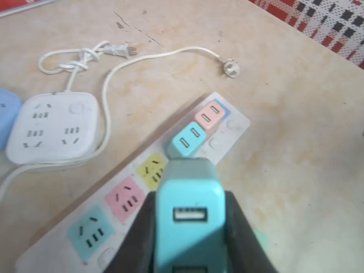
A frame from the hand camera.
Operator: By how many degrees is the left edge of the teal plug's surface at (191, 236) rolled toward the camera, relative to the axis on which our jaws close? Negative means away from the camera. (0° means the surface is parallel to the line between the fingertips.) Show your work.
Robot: Normal (right, down, forward): x=-0.04, y=0.12, z=-0.99
Line between the fingertips: x=1.00, y=0.00, z=-0.03
Result: -1
